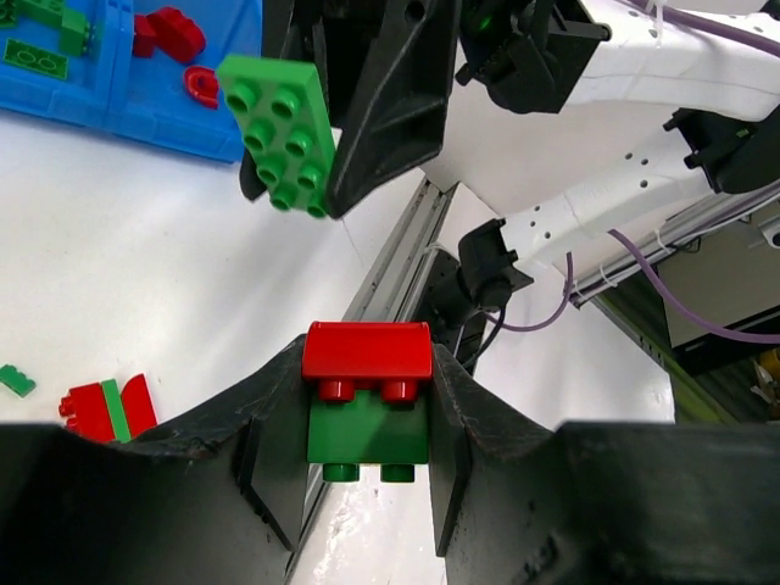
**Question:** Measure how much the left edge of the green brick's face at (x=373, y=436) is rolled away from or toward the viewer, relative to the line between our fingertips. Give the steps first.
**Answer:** Normal (right, down, forward): x=-0.04, y=-0.23, z=-0.97
Line between the fingertips: x=1.00, y=0.01, z=-0.01
Result: 2 degrees away

